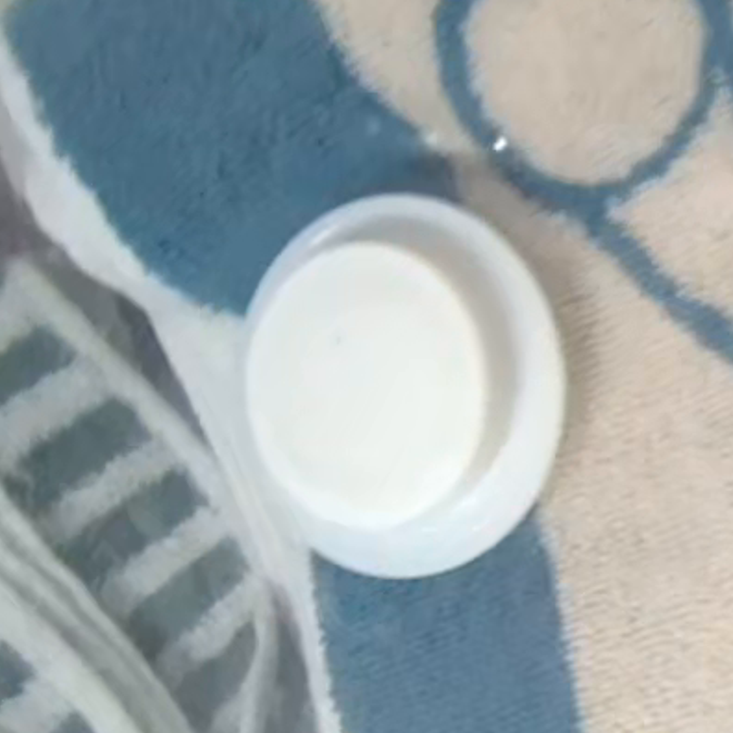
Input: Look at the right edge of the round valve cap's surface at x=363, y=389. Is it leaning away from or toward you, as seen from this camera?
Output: toward
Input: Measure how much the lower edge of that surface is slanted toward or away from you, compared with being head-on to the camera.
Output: 5 degrees away
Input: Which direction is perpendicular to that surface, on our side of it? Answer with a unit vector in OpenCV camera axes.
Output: x=-0.59, y=0.05, z=-0.80
